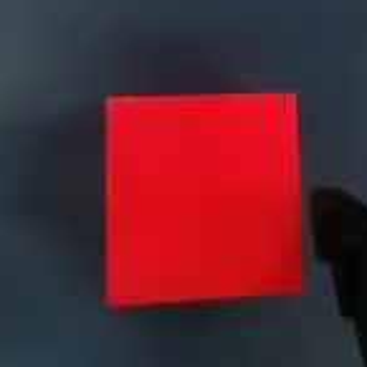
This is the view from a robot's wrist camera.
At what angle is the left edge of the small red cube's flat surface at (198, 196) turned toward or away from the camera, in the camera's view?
toward the camera by 7°

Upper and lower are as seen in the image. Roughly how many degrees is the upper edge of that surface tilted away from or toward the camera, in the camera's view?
toward the camera by 5°

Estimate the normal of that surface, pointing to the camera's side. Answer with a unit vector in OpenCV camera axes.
[0.09, 0.07, -0.99]

